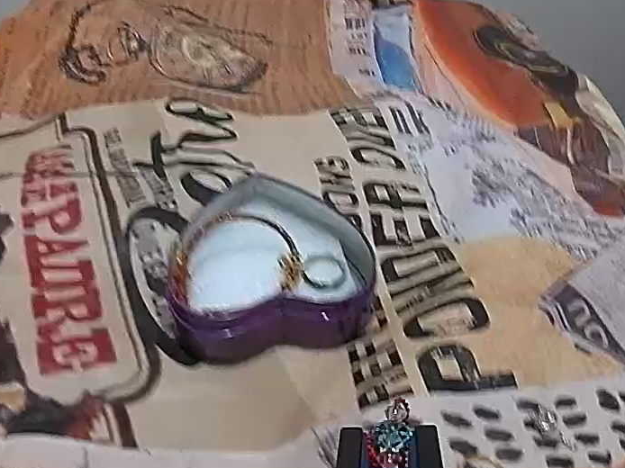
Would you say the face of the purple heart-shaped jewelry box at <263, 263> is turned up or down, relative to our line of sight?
up
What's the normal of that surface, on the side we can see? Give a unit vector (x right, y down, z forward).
x=0.12, y=-0.64, z=-0.76
